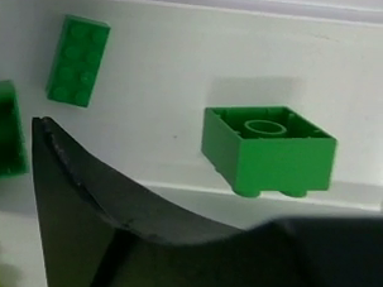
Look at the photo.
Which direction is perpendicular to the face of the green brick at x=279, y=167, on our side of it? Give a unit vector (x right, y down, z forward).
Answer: [0.30, 0.36, -0.88]
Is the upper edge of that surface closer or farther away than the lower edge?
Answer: closer
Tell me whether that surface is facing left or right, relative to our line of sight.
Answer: right
